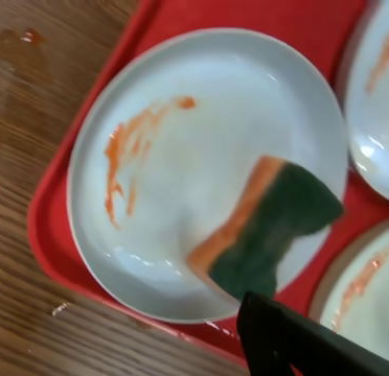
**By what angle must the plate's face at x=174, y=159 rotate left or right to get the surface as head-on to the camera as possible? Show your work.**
Normal (right, down, forward): (0.47, 0.21, -0.86)
Result: Turn it left by 25 deg

